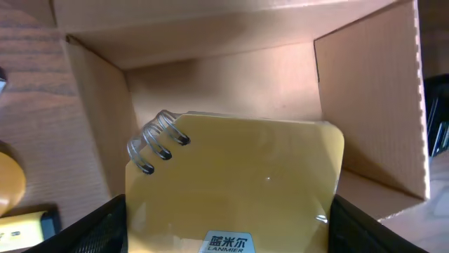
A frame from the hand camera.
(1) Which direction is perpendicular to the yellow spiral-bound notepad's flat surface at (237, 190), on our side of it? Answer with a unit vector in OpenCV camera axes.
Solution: x=0.01, y=0.08, z=-1.00
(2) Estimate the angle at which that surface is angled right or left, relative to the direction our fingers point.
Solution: right by 1°
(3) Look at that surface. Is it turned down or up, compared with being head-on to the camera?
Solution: down
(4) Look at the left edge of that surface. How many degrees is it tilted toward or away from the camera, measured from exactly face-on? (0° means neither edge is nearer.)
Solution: toward by 4°
